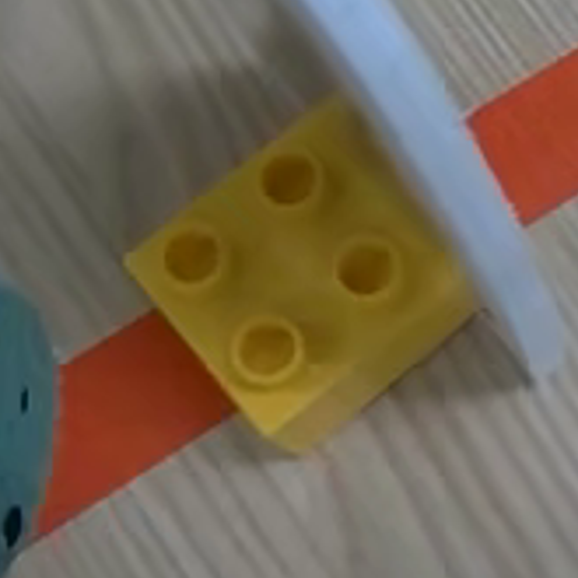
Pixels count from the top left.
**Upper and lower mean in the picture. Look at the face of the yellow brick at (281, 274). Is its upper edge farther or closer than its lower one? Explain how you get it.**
Normal (right, down, forward): x=-0.27, y=-0.17, z=-0.95
Result: farther

